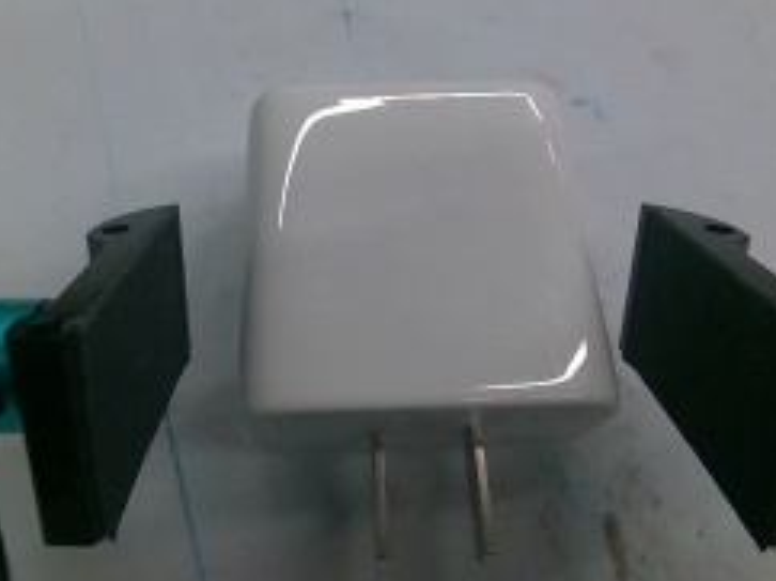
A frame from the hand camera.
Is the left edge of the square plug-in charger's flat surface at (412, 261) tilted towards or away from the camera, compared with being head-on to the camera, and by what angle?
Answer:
5 deg towards
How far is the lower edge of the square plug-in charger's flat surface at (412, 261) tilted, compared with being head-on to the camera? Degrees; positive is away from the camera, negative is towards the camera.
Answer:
-25
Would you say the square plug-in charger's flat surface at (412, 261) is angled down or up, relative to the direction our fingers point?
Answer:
up
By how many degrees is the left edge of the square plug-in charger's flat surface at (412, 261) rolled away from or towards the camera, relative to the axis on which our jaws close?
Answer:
0 deg
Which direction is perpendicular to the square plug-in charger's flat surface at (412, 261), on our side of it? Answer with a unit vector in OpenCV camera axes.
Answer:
(0.05, -0.39, -0.92)
